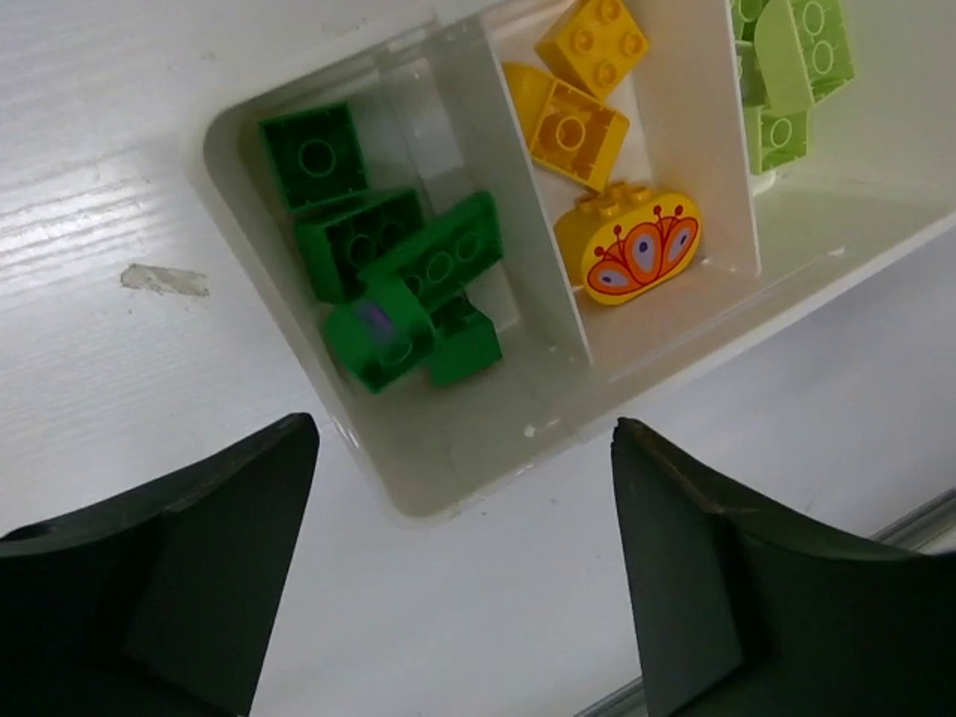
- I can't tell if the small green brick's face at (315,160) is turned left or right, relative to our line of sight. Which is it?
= right
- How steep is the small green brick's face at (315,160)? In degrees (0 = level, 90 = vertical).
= 5 degrees
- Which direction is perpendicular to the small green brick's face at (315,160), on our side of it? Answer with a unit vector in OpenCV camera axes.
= [0.38, 0.42, -0.82]
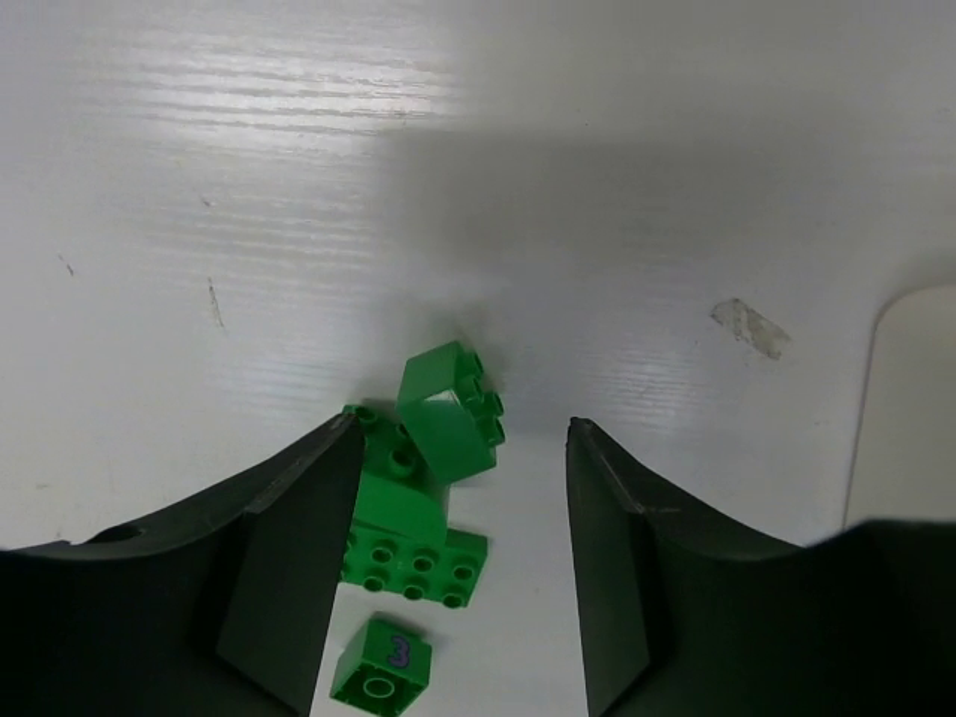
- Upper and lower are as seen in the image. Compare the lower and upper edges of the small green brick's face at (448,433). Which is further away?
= lower
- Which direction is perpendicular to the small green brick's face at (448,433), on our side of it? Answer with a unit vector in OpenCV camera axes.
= [-0.02, 0.46, -0.89]
